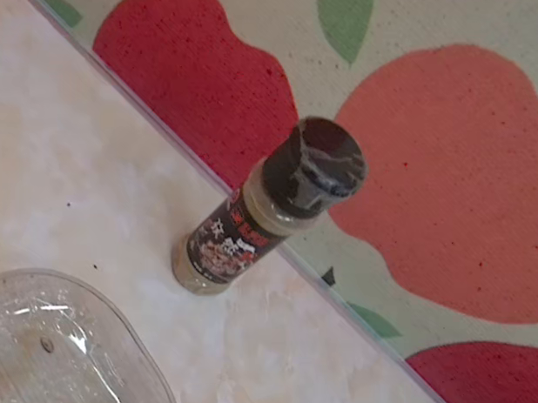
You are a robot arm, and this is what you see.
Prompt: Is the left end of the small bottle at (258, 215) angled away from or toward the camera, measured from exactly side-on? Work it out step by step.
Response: Ends: left (179, 283); right (351, 136)
Axis, right to left (right, down, forward): x=-0.62, y=0.53, z=0.58
Result: away

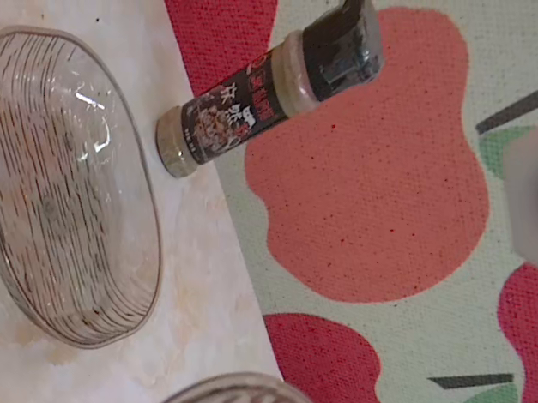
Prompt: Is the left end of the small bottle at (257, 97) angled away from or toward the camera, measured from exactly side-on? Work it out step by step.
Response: Ends: left (158, 152); right (379, 30)
Axis, right to left (right, down, forward): x=-0.92, y=0.28, z=0.29
Result: away

